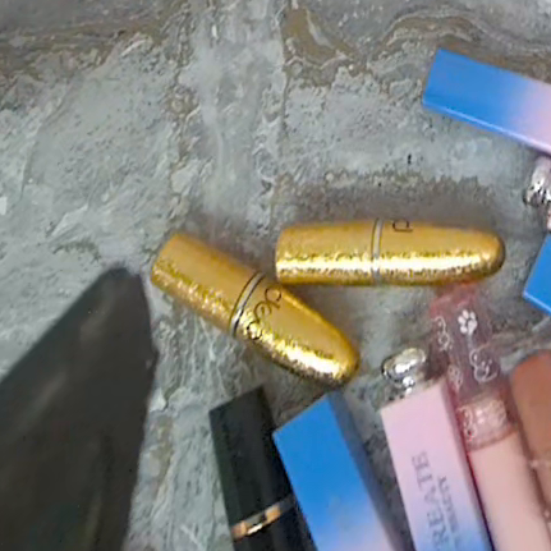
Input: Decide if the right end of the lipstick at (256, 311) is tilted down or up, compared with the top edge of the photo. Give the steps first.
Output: Ends: right (355, 372); left (158, 251)
Result: Down
